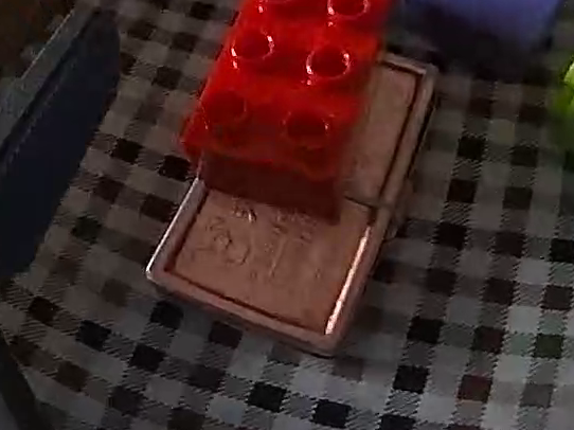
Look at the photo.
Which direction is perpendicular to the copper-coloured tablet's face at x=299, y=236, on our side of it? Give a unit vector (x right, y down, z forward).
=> x=-0.06, y=-0.27, z=-0.96
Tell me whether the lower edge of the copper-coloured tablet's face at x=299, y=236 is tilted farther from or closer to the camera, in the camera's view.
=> Closer
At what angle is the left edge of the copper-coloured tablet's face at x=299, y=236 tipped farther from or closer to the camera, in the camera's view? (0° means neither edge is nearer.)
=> 3° farther
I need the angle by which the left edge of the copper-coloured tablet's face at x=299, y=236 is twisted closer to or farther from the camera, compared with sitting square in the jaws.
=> 1° closer
